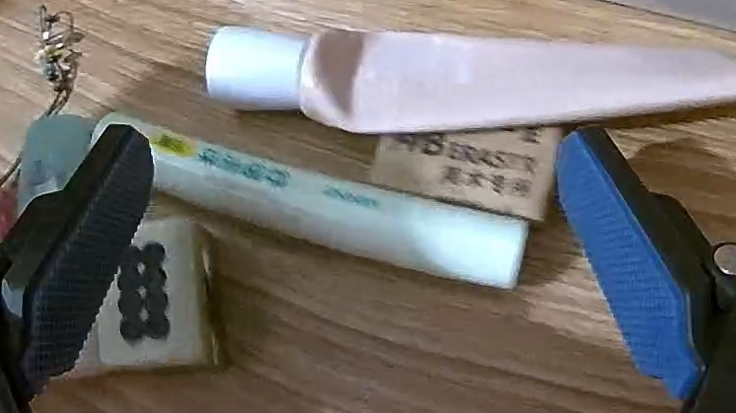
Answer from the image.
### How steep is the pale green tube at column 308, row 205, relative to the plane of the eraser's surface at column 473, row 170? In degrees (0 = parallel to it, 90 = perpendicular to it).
0 deg.

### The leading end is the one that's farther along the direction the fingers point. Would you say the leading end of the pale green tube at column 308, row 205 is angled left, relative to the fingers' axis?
Yep.

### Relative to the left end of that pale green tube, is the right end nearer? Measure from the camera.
Yep.

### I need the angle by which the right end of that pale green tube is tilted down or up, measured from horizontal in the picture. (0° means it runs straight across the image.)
16 deg down.

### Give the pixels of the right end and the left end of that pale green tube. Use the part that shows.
column 523, row 258 and column 98, row 132

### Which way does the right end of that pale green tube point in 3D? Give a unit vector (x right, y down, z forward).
(0.94, 0.26, -0.24)

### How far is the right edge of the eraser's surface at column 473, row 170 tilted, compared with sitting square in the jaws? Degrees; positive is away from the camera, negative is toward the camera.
-11

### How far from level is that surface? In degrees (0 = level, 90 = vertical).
3 deg.

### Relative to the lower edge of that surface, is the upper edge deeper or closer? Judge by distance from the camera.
Deeper.

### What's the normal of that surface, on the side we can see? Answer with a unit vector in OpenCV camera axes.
(-0.17, -0.28, -0.95)

